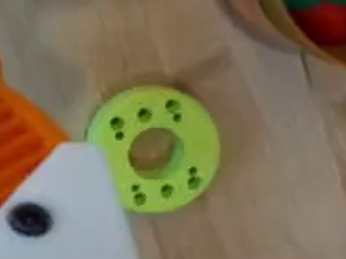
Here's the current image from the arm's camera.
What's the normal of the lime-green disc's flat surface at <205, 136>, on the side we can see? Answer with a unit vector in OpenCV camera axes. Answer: (0.35, 0.16, -0.92)
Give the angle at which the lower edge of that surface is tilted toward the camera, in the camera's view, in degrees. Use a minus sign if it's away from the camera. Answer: -11
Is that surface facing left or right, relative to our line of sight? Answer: right
